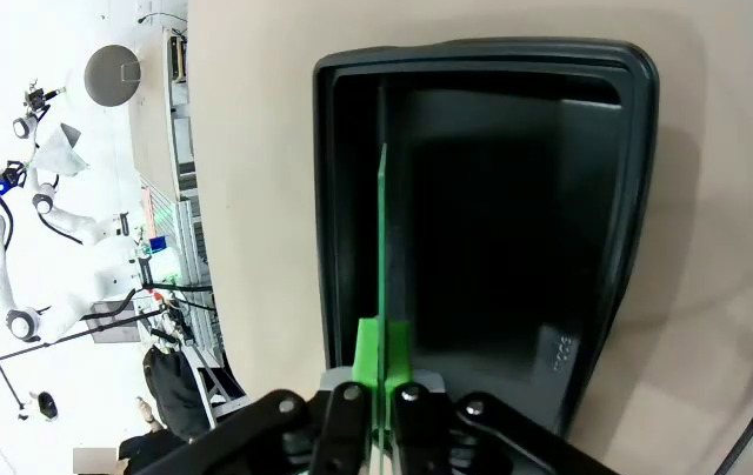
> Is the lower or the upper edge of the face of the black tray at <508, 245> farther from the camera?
lower
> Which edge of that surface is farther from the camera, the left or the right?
left
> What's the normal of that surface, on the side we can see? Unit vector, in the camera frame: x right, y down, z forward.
[-0.78, 0.21, -0.59]
